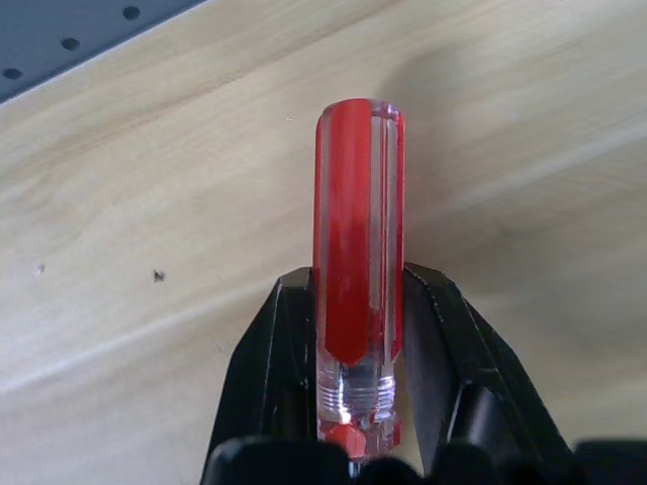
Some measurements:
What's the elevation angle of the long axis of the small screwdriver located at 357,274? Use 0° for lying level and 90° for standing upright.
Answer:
8°
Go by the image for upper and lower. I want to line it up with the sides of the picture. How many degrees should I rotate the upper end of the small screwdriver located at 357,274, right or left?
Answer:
turn it 1° left
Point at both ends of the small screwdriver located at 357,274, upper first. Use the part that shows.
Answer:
359,98 and 355,461
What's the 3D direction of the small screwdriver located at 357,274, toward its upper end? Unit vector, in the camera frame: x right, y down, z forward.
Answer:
[0.01, -1.00, -0.02]
